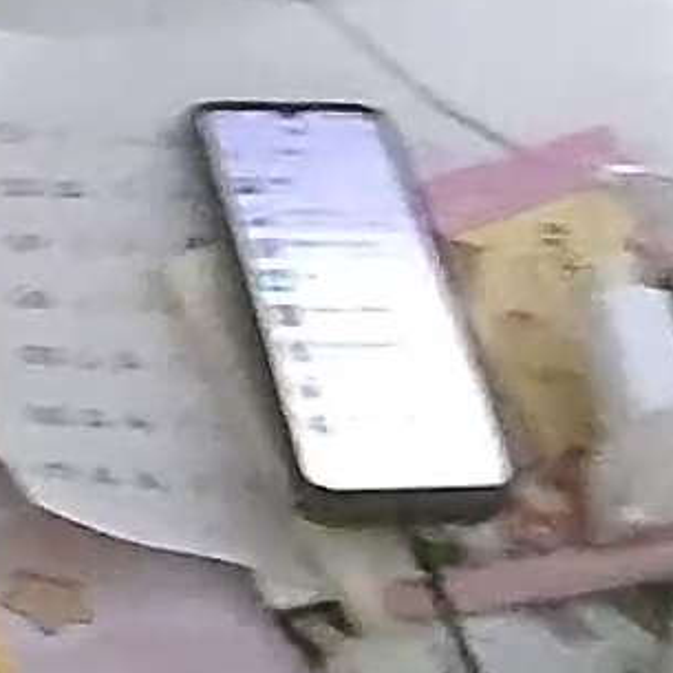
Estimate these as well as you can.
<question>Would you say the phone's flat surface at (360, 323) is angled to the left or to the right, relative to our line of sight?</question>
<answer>to the right</answer>
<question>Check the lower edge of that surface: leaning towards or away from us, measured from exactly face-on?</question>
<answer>towards us</answer>
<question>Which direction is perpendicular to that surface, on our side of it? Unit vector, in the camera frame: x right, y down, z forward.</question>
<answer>[0.29, -0.62, -0.73]</answer>
